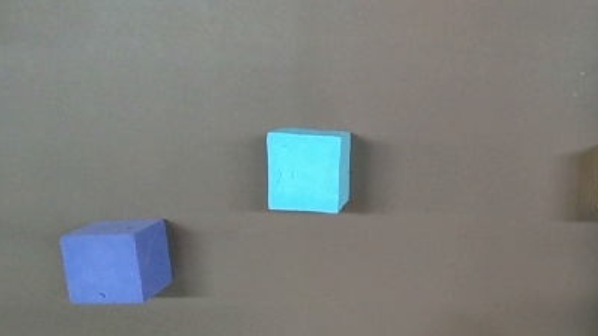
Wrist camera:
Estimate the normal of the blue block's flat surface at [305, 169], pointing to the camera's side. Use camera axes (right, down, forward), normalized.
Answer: x=-0.22, y=0.15, z=-0.97
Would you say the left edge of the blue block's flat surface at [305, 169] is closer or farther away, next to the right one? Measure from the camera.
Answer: Farther away.
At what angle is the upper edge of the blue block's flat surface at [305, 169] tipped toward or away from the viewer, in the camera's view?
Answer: 9° toward.
